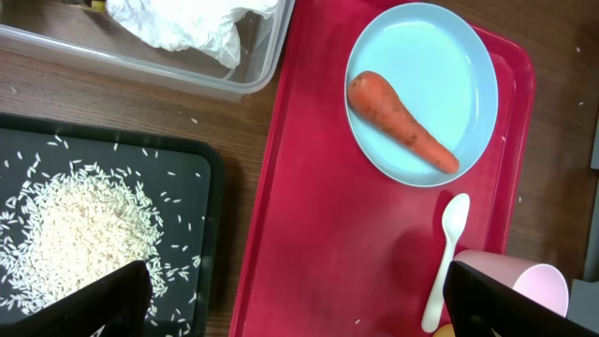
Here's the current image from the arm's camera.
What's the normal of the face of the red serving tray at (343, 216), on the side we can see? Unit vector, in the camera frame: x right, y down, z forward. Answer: [0.27, 0.02, -0.96]
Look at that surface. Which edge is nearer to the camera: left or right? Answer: left
